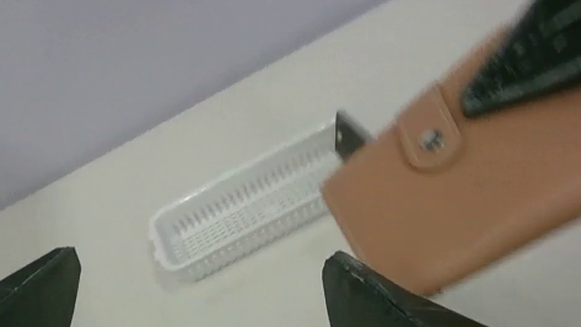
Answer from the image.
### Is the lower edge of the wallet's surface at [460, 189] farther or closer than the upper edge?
closer

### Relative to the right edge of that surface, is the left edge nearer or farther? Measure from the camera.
farther

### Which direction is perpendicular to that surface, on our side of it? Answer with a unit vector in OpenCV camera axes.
[-0.54, -0.39, -0.74]

